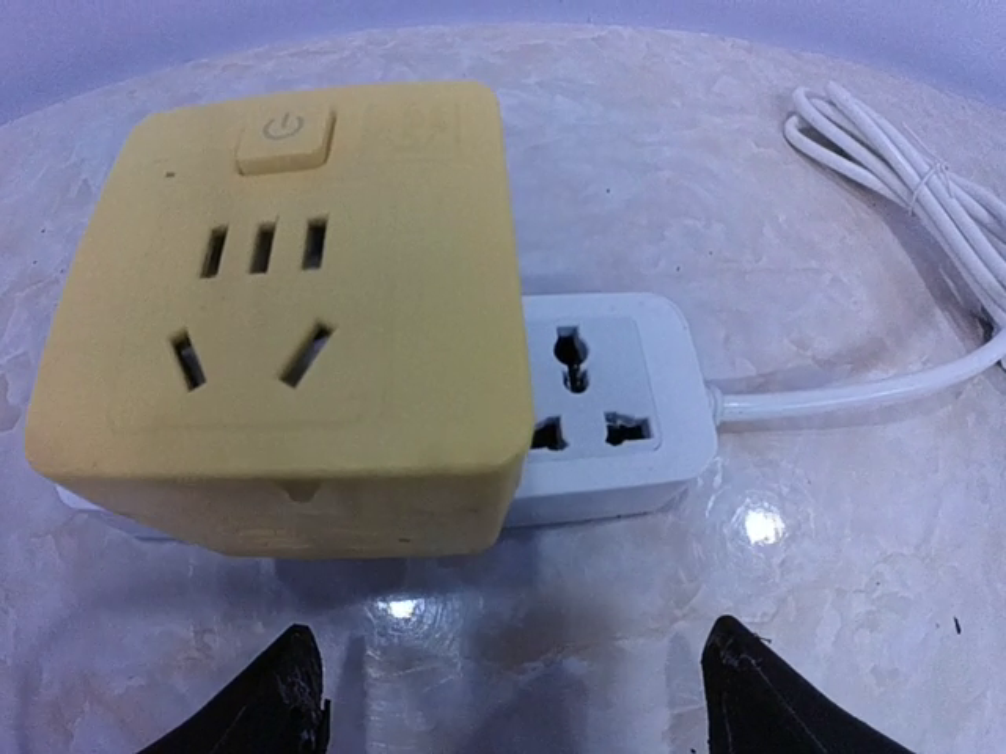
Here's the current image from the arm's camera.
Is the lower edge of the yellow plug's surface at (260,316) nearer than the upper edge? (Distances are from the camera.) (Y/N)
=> Y
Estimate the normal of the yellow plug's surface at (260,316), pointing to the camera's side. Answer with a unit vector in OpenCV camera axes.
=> x=0.06, y=-0.43, z=-0.90
